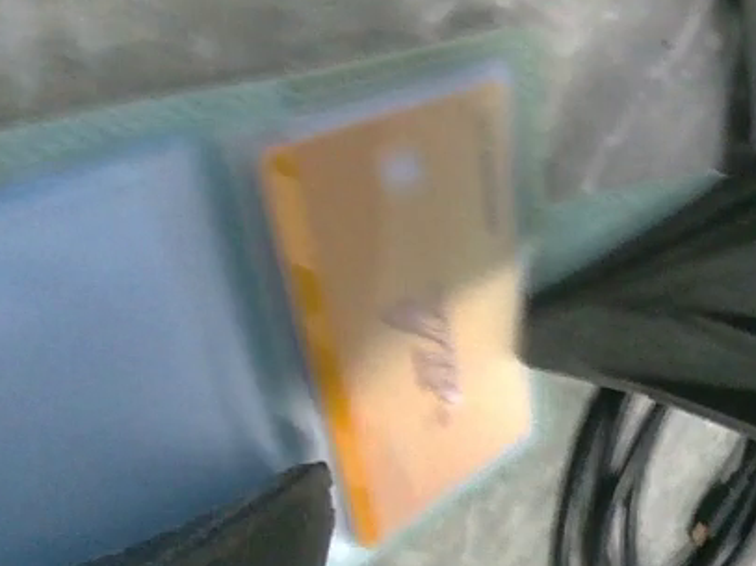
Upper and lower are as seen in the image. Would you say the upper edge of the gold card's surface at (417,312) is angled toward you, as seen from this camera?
Yes.
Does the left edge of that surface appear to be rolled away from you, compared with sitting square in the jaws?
No.
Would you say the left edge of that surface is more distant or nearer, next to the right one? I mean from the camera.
Nearer.
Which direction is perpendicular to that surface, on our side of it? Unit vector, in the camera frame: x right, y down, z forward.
(0.63, 0.19, -0.76)
